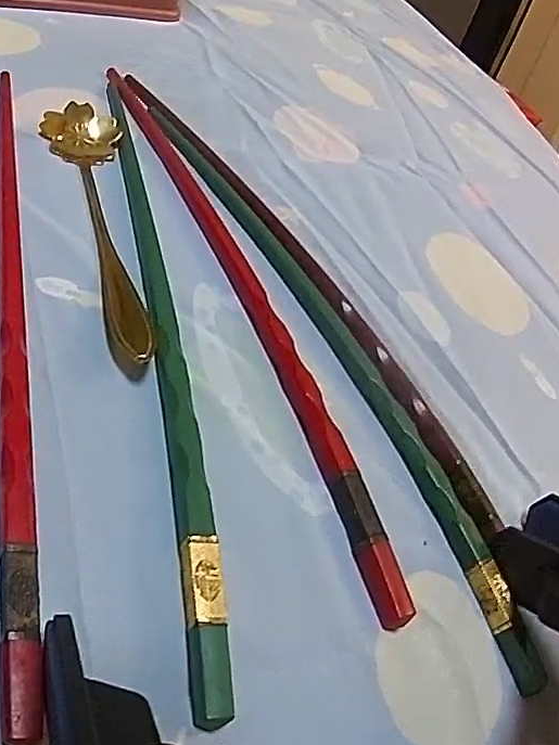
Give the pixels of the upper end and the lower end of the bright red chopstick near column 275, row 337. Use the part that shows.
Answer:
column 109, row 69 and column 401, row 626
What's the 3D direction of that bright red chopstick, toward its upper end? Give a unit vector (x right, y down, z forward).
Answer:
(-0.39, -0.78, 0.48)
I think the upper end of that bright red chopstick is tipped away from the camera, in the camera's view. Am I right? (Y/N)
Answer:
Y
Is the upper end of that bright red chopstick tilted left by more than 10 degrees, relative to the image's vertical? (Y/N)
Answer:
Y
